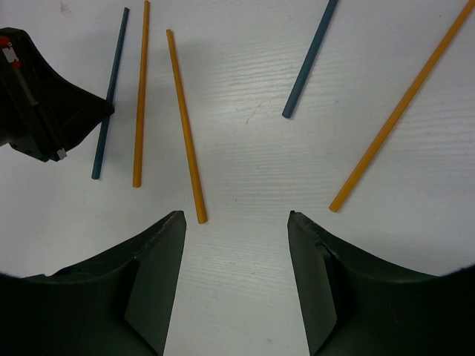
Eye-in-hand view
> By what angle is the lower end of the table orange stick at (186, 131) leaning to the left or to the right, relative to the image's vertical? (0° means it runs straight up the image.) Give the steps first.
Ends: lower (203, 223); upper (169, 29)
Result: 10° right
